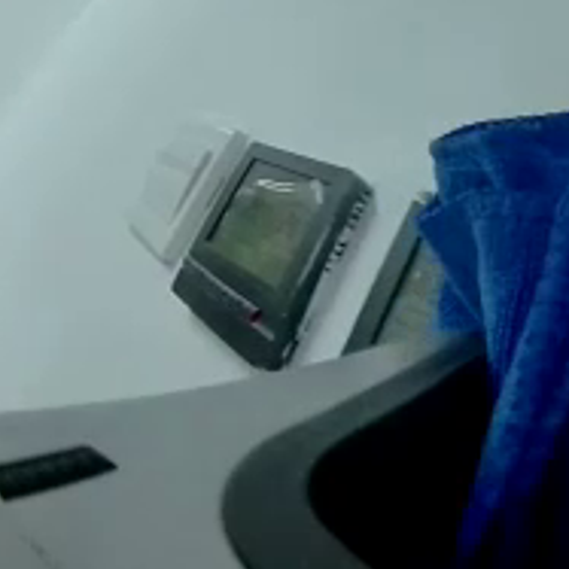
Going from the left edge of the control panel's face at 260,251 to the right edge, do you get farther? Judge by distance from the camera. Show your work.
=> Normal (right, down, forward): x=-0.72, y=-0.29, z=-0.63
Result: no
